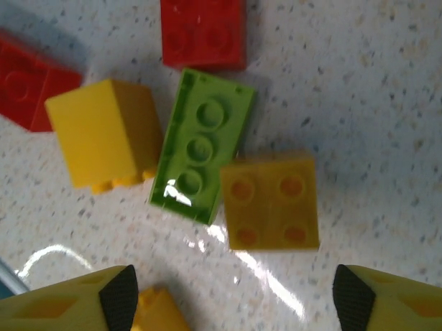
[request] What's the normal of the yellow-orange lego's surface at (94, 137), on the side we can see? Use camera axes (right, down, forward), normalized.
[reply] [-0.22, 0.14, -0.96]
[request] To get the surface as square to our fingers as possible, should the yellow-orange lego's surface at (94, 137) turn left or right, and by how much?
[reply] Turn it 11° right.
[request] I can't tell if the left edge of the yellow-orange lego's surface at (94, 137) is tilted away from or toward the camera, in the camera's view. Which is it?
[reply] Away.
